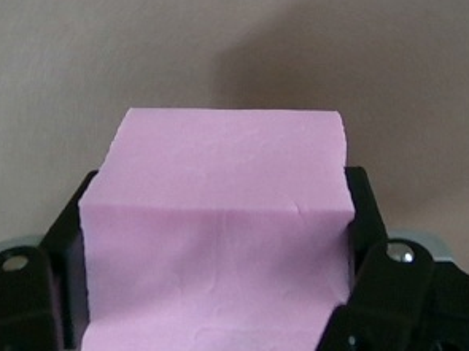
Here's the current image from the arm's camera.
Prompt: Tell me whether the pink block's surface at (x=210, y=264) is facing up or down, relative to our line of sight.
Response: Down.

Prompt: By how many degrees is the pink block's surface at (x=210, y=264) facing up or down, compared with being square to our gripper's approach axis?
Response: 0°.

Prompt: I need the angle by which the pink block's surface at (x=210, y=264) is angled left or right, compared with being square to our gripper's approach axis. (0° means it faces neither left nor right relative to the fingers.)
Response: Left by 2°.

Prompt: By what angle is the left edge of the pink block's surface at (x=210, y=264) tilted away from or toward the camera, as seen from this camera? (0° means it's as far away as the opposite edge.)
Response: Away from the camera by 7°.

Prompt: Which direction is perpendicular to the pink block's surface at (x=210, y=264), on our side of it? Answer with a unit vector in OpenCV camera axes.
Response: [-0.07, 0.43, -0.90]

